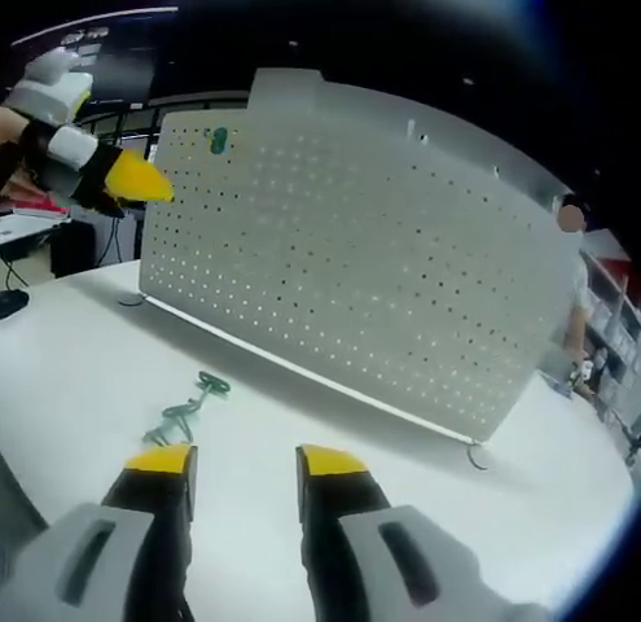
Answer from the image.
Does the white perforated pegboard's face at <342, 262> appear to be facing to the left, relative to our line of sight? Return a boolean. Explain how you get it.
Normal (right, down, forward): x=-0.22, y=0.27, z=-0.94
Result: True
